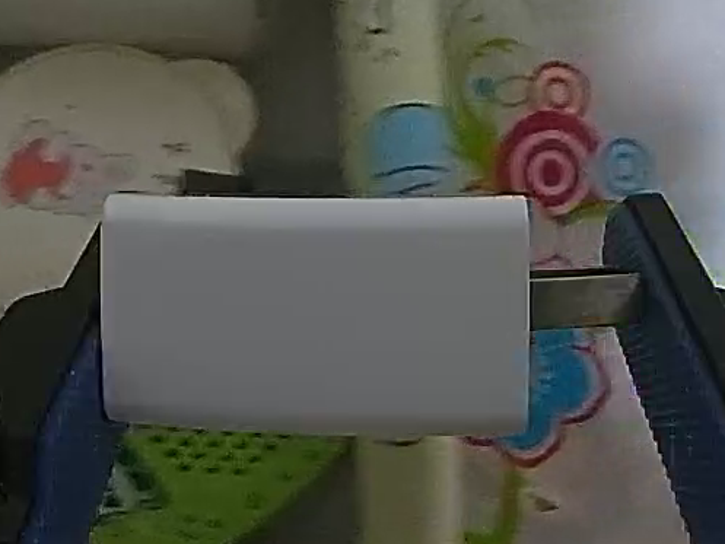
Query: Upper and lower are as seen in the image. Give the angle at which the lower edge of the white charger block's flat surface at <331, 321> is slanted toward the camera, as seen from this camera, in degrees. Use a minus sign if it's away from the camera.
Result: -4
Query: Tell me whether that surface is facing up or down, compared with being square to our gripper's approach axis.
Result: up
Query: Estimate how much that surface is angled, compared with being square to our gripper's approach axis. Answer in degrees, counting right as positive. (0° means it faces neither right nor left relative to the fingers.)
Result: -2
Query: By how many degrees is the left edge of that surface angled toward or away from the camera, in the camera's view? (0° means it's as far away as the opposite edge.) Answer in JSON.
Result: {"direction": "away", "degrees": 5}
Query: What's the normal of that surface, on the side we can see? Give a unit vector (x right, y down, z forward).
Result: x=-0.05, y=0.02, z=-1.00
